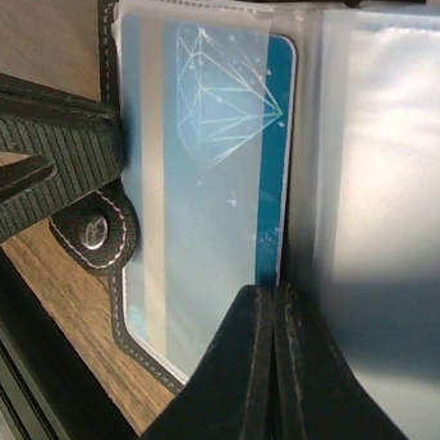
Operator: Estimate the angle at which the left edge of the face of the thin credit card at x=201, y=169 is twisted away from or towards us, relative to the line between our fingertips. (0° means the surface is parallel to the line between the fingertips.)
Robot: away from us by 44 degrees
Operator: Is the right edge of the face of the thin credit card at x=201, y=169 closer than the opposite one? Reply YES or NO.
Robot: YES
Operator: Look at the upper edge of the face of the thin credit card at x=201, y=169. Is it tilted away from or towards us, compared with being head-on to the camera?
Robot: towards us
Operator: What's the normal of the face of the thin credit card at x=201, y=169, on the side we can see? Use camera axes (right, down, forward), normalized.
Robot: (-0.77, 0.25, -0.59)
